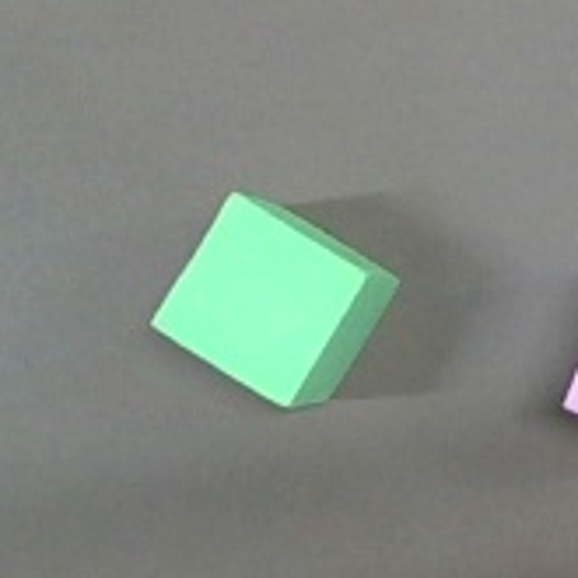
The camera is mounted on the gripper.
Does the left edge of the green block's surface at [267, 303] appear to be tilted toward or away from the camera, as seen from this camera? Away
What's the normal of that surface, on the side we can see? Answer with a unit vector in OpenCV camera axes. x=-0.31, y=-0.04, z=-0.95
